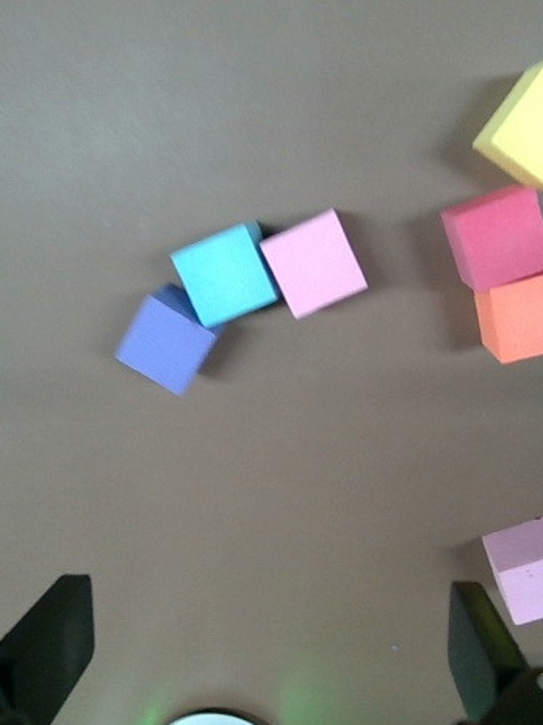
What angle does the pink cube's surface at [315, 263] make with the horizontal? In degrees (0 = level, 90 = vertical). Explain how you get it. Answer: Normal (right, down, forward): x=-0.09, y=0.25, z=-0.96
Up: x=-0.10, y=0.28, z=-0.96
Result: 1°
